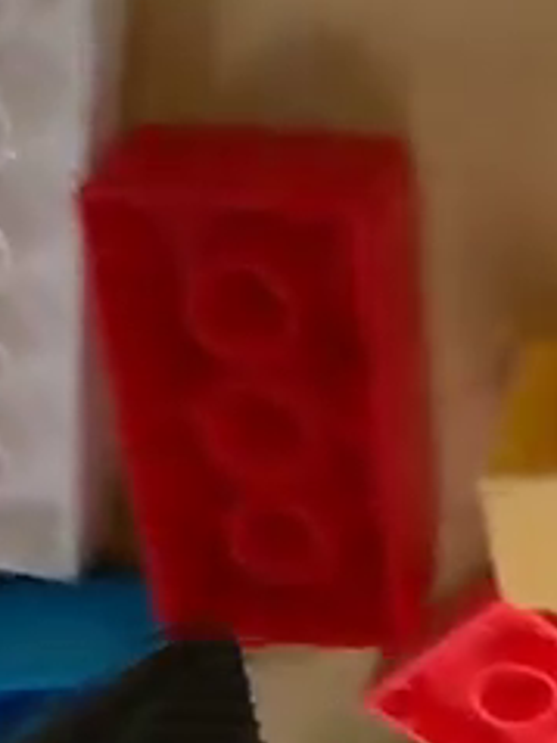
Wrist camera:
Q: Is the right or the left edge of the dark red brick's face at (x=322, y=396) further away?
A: left
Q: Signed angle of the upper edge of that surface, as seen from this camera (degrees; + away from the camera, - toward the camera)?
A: -30
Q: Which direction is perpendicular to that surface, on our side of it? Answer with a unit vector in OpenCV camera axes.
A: [-0.28, 0.46, -0.84]
